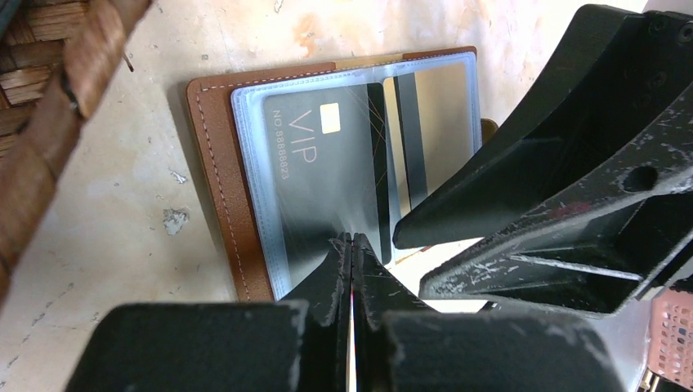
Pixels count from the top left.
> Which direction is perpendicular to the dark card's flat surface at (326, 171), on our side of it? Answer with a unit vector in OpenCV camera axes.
x=0.58, y=0.16, z=-0.80
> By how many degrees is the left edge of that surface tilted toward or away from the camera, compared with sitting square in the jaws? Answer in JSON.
{"direction": "toward", "degrees": 37}
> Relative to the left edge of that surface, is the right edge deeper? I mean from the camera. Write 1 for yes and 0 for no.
1
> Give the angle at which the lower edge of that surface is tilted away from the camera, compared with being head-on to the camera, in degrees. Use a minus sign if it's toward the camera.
7
